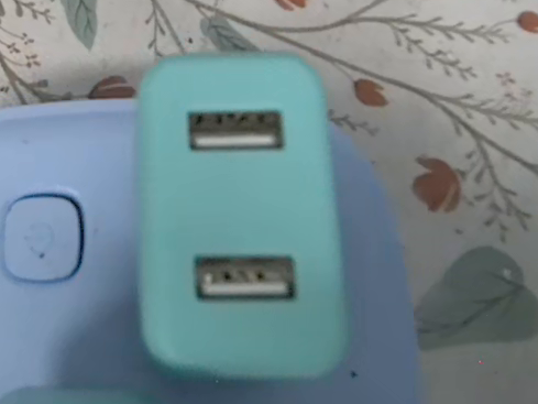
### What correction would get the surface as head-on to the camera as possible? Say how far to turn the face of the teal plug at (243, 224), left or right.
turn it left by 7°

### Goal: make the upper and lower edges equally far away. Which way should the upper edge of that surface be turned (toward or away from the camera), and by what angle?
turn it toward the camera by 6°

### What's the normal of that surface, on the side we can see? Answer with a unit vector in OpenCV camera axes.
[0.16, -0.12, -0.98]

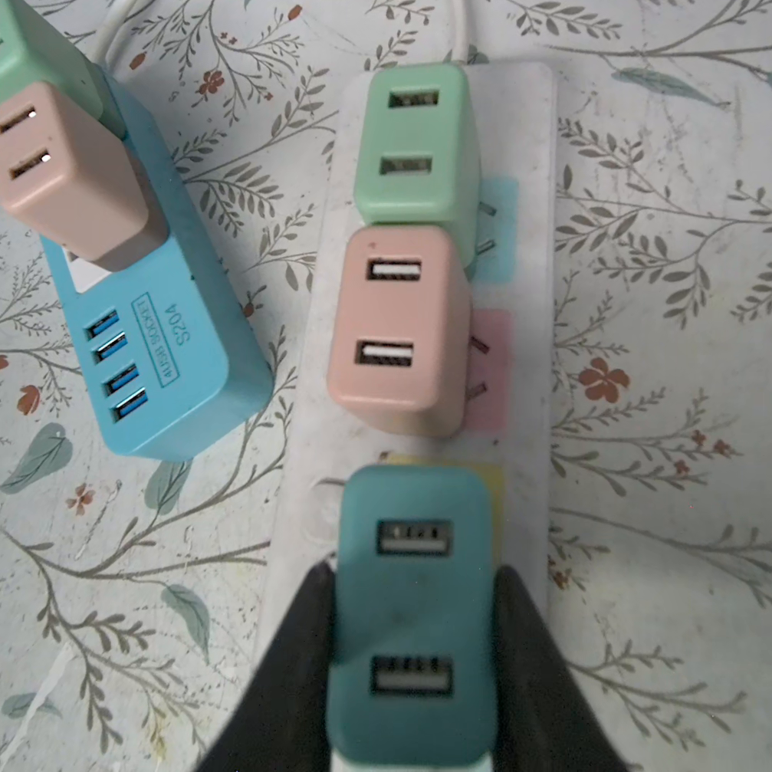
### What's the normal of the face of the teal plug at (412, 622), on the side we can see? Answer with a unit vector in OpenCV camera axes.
[-0.08, -0.24, -0.97]

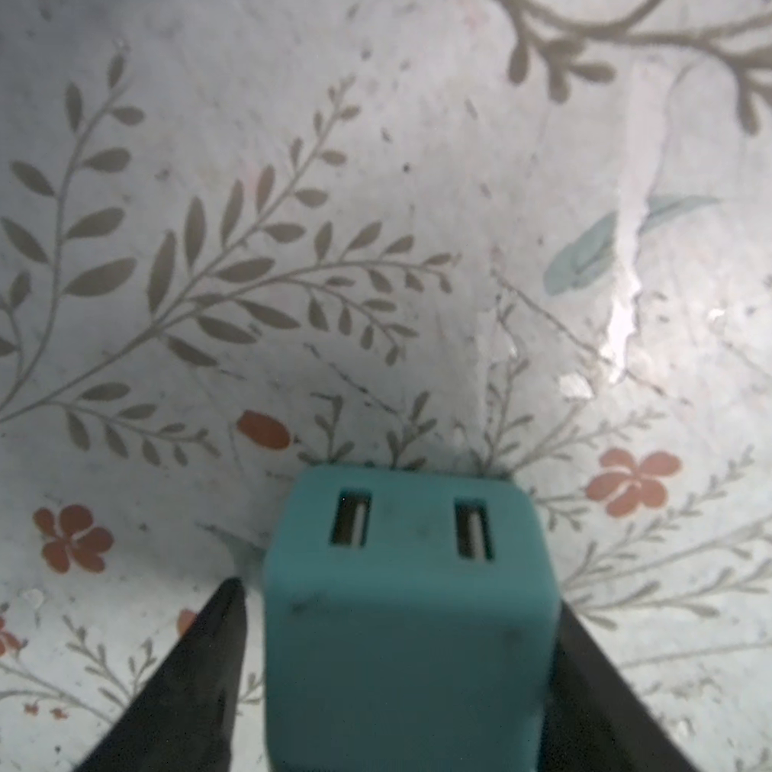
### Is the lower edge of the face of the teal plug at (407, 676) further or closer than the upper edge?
further

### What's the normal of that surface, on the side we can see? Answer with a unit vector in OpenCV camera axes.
[-0.04, 0.37, -0.93]

